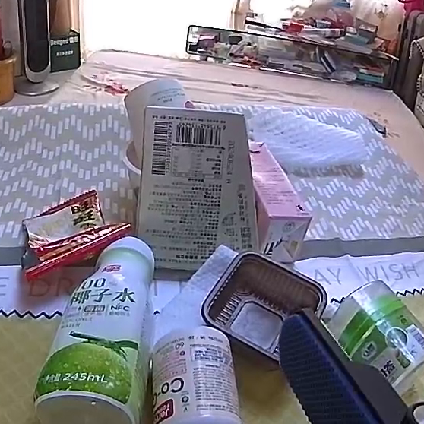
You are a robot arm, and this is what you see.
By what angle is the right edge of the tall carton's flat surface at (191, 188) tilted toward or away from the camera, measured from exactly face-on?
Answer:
6° away from the camera
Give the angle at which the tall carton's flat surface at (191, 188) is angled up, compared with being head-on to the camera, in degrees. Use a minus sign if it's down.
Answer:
-8
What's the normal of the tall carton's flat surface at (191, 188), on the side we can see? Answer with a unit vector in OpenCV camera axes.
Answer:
x=0.15, y=0.18, z=-0.97
